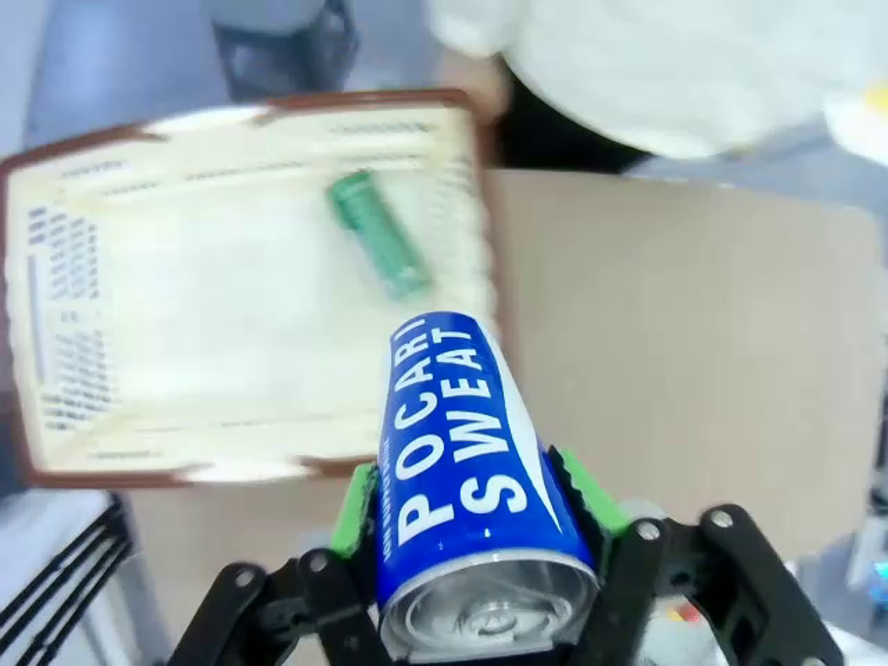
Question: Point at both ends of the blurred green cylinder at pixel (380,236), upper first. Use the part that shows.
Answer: (341,177) and (420,295)

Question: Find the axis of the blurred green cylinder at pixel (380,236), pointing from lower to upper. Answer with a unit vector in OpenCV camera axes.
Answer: (-0.55, -0.83, -0.11)

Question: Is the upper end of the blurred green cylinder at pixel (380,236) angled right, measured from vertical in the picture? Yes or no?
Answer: No

